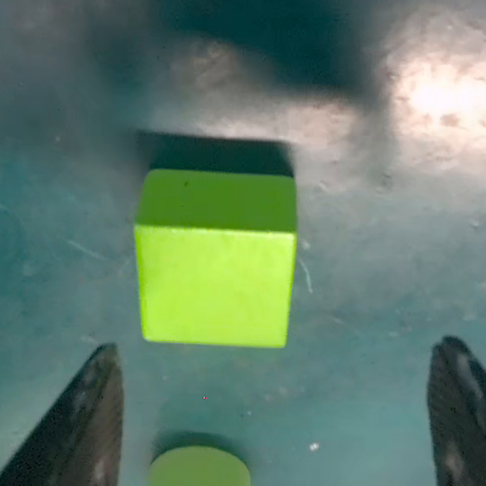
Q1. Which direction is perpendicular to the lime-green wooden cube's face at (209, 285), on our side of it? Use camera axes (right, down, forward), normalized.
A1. (-0.05, 0.70, -0.71)

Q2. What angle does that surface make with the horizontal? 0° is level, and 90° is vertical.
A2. 3°

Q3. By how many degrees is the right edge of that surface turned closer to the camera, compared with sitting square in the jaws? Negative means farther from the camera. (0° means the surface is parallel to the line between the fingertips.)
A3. 1

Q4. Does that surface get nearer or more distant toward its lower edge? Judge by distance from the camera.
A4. More distant

